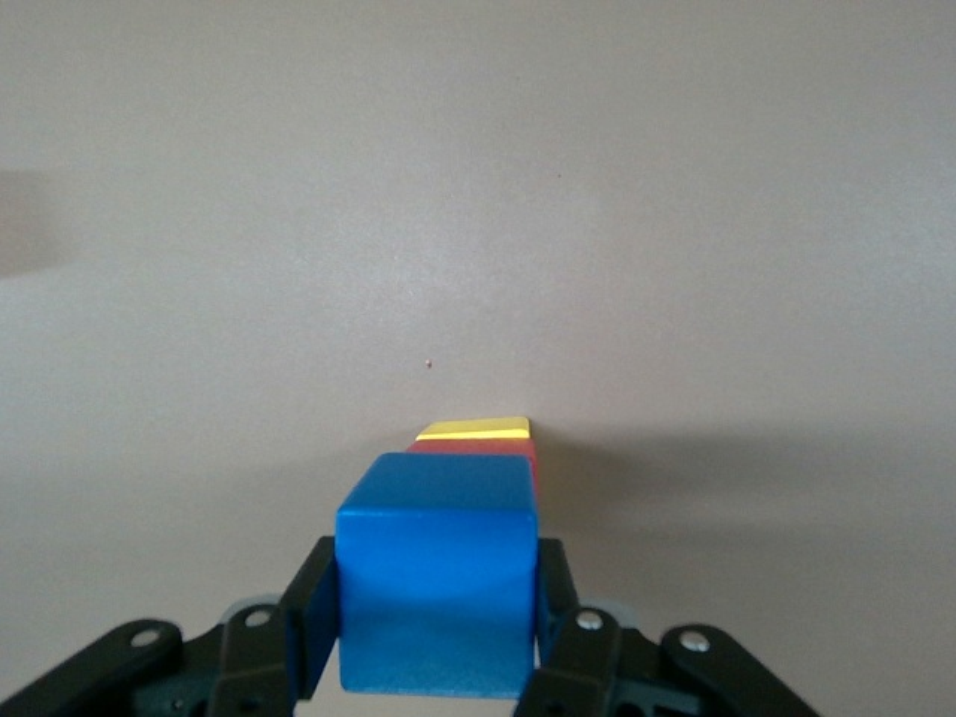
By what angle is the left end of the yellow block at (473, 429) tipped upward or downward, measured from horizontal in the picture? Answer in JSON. {"direction": "down", "degrees": 2}
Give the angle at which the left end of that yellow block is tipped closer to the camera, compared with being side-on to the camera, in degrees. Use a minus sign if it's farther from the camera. 4
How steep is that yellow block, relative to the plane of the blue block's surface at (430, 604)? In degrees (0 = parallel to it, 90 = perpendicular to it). 8 degrees
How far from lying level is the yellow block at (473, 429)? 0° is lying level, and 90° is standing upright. 9 degrees
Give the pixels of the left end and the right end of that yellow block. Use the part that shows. (417, 430) and (529, 427)
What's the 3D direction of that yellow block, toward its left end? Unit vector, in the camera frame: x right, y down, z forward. (-1.00, 0.02, -0.08)
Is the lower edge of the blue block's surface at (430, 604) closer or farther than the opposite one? farther
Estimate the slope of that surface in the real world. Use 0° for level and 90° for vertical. 5 degrees
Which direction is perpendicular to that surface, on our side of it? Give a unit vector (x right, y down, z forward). (-0.05, 0.09, -0.99)
